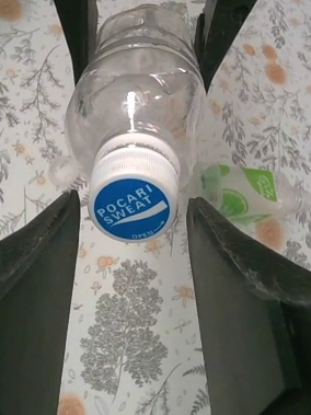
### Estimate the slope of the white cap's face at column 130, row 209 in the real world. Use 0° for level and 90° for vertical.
61°

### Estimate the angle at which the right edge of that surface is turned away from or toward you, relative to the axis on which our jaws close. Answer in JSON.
{"direction": "toward", "degrees": 1}

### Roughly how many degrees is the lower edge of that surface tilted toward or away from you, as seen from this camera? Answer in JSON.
{"direction": "away", "degrees": 40}

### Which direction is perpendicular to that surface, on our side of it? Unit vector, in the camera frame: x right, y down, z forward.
(0.01, 0.64, -0.77)

